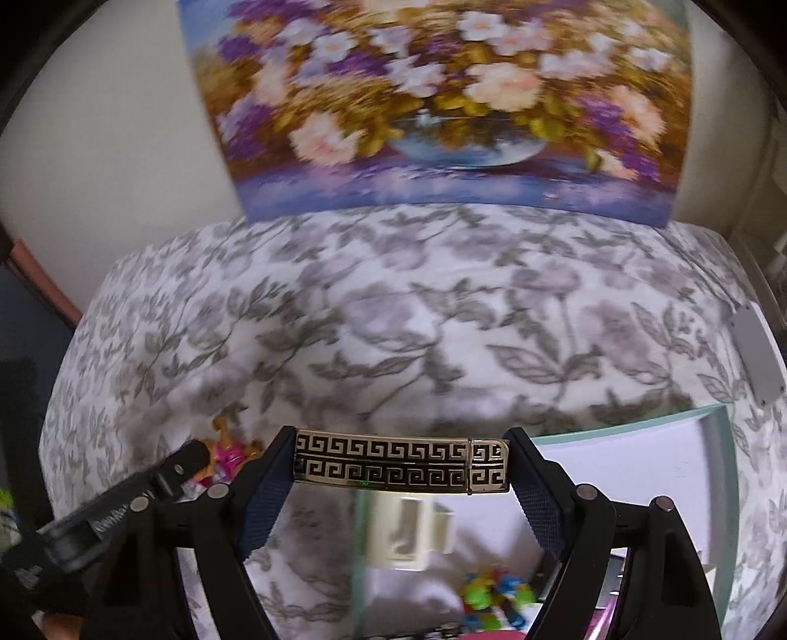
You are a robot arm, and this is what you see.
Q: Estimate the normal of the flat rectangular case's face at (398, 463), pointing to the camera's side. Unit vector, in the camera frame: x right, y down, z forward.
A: [-0.03, -0.50, -0.86]
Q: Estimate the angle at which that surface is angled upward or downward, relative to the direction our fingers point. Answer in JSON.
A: {"direction": "up", "degrees": 40}
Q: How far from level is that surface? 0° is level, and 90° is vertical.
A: 9°.
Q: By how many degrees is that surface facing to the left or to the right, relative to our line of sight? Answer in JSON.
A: {"direction": "left", "degrees": 1}
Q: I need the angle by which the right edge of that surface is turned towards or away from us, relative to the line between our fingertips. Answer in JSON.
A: {"direction": "towards", "degrees": 1}
